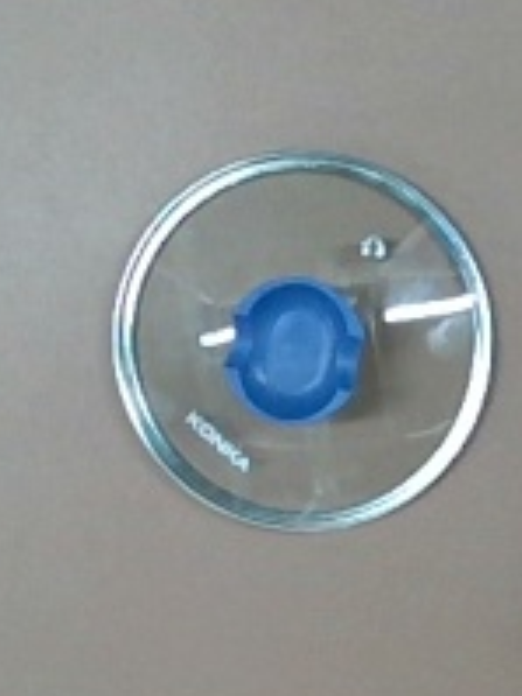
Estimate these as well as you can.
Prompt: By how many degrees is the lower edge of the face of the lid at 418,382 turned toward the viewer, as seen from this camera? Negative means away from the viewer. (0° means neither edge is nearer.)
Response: -4

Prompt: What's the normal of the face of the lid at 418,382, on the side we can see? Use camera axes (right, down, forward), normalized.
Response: [-0.10, 0.04, -0.99]

